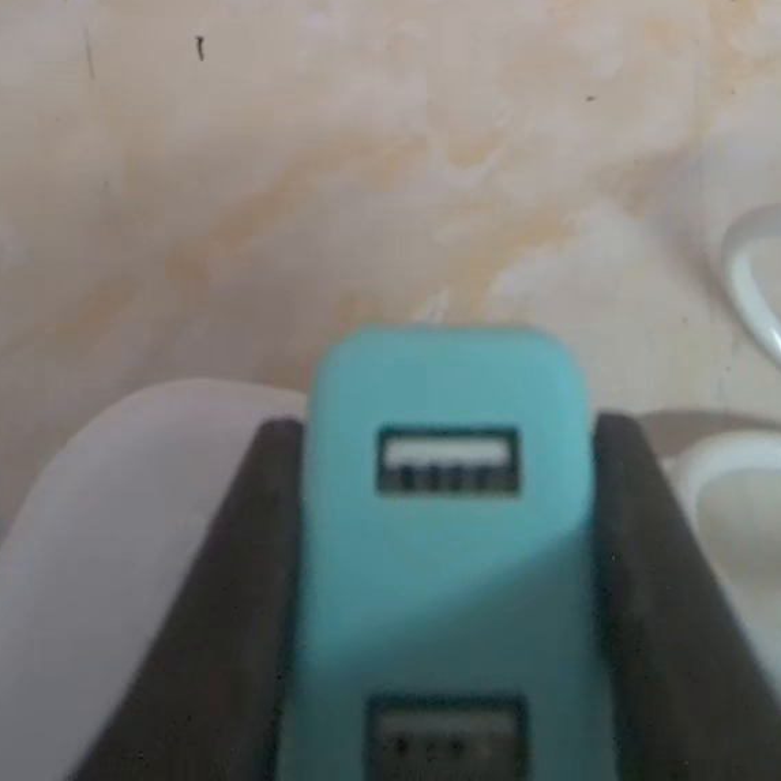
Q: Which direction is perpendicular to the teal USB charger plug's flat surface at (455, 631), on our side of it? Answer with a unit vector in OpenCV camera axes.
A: [-0.07, 0.04, -1.00]
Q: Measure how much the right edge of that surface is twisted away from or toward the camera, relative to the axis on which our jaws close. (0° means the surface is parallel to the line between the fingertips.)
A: 1 deg toward the camera
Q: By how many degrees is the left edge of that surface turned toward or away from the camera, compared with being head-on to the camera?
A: 0 deg
